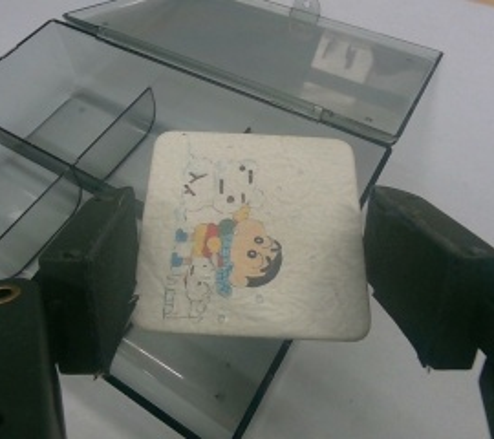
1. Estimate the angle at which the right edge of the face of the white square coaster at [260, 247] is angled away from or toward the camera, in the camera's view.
Away from the camera by 6°.
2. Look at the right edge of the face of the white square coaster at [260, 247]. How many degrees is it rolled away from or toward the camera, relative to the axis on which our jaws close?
0°.
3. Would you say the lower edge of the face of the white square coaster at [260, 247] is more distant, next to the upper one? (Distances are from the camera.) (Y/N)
N
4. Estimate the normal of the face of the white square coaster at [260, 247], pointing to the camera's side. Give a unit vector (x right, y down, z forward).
(0.07, -0.35, -0.94)
